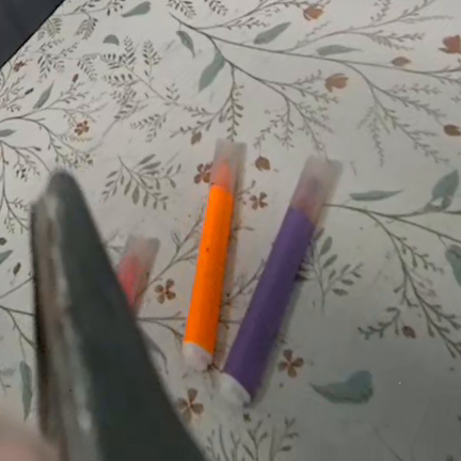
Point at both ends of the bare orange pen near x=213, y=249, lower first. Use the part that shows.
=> x=194, y=370 and x=230, y=140
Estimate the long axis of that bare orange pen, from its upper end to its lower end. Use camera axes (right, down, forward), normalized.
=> x=-0.18, y=0.78, z=-0.60
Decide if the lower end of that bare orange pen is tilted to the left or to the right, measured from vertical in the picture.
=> left
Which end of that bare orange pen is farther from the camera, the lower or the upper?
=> upper
